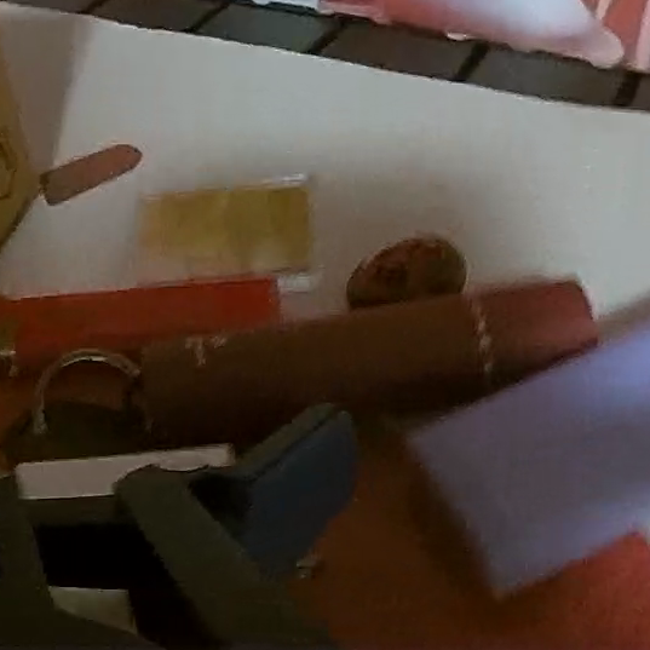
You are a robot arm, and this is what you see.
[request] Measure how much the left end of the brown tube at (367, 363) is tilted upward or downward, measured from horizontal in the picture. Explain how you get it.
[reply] Ends: left (141, 403); right (594, 318)
Result: 11 degrees downward
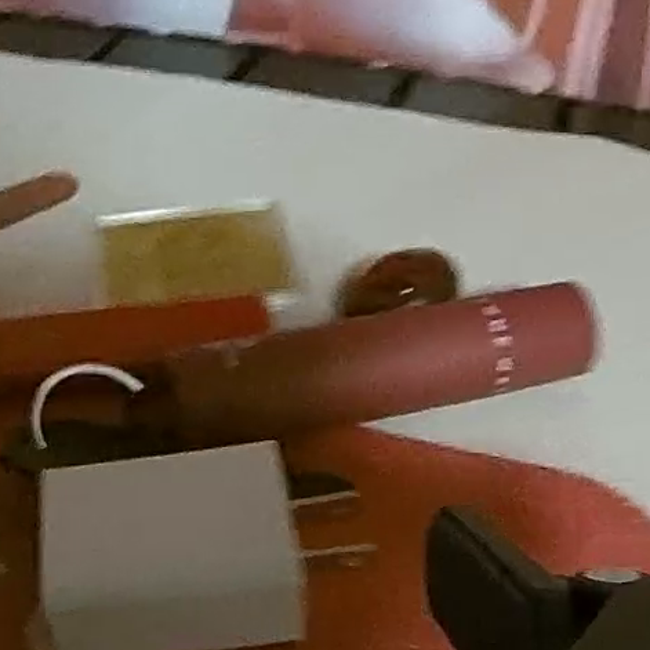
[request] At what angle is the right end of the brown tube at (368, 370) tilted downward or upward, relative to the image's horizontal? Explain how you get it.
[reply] Ends: right (595, 322); left (138, 414)
Result: 11 degrees upward
